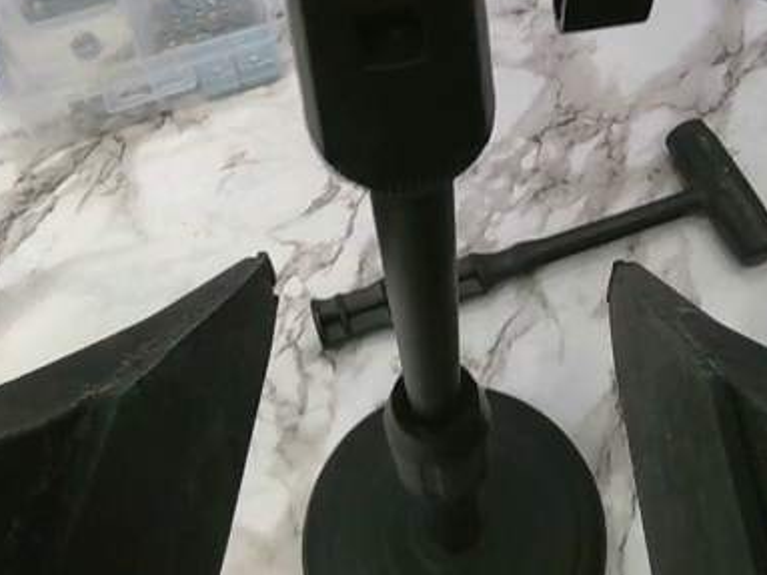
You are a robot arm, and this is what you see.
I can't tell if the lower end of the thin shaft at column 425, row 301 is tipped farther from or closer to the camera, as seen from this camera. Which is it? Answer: farther
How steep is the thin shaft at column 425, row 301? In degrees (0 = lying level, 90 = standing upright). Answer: 87°
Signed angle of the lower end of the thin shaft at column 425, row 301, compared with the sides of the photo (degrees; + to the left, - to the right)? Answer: -5
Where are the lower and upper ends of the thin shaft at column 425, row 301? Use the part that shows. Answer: column 436, row 419 and column 415, row 186
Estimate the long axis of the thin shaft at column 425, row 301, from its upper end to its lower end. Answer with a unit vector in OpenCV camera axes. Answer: [0.09, 0.49, 0.87]
